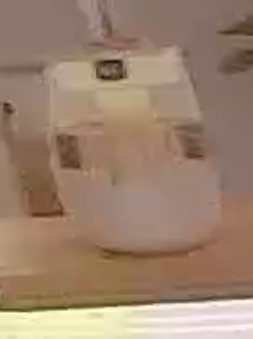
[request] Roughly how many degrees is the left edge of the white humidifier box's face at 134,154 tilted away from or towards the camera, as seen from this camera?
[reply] 10 degrees away.
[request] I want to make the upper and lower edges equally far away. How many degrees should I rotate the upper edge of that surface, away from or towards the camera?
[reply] Turn it 33 degrees away from the camera.
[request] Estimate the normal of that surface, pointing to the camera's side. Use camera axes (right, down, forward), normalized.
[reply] x=-0.15, y=0.55, z=-0.82
